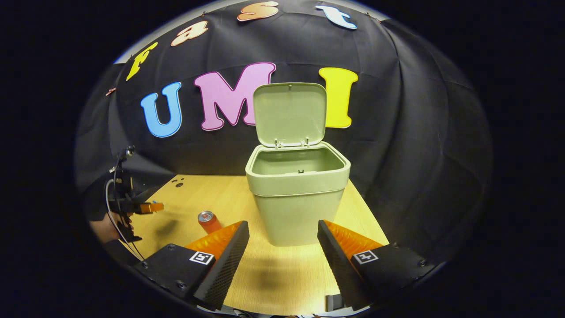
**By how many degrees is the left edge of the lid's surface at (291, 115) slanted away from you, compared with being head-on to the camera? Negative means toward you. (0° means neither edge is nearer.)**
-5

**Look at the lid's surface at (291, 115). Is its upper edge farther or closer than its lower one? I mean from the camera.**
closer

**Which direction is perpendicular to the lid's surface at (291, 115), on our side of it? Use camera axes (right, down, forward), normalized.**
x=0.03, y=0.52, z=-0.85

